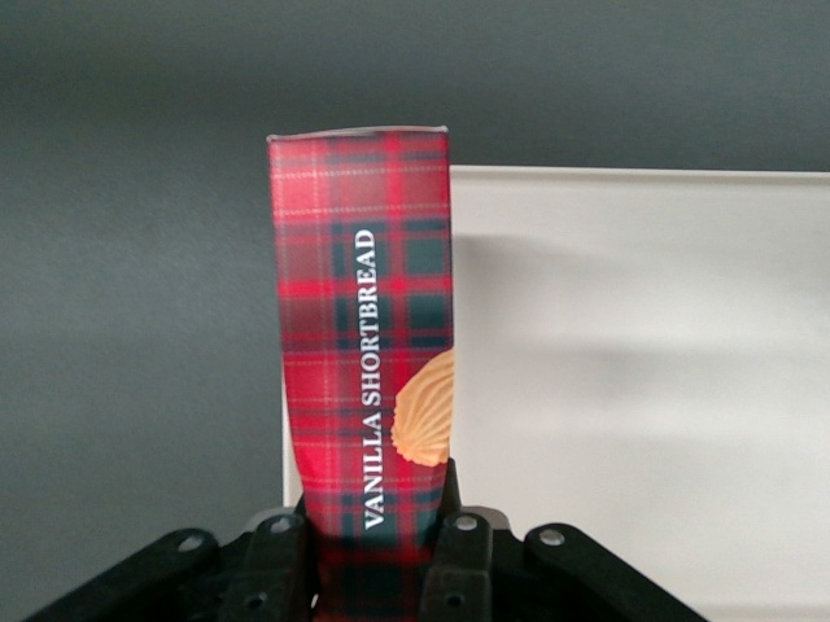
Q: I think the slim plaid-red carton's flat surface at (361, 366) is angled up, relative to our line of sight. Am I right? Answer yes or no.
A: No
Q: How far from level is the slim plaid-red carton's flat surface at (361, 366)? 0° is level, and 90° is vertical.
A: 4 deg
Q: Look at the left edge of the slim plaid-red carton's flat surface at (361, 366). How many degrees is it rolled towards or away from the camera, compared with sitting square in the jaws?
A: Away by 2 deg
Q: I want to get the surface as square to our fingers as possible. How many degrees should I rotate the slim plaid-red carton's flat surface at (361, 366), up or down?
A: Turn it down by 4 deg
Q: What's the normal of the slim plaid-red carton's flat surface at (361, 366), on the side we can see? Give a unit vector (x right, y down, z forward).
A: [-0.03, 0.08, -1.00]
